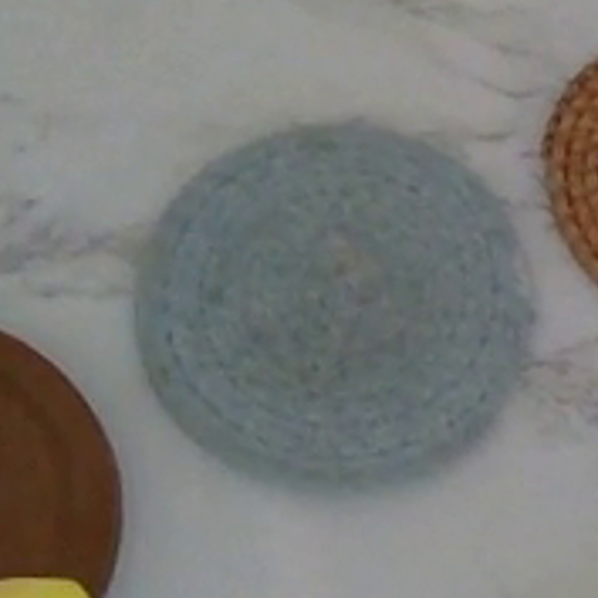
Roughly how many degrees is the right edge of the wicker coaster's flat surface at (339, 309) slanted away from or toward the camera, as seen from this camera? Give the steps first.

Normal (right, down, forward): (-0.06, -0.37, -0.93)
Result: 2 degrees toward the camera.

